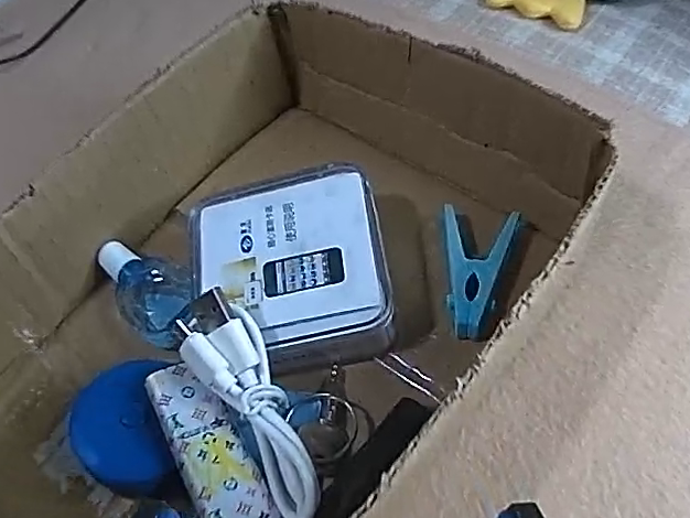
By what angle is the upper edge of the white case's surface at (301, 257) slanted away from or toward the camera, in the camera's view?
Away by 31 degrees.

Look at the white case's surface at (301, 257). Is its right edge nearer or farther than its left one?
Nearer.

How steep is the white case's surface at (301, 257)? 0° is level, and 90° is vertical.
7 degrees.

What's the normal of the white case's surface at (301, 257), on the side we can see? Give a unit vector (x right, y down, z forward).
(-0.21, -0.50, -0.84)

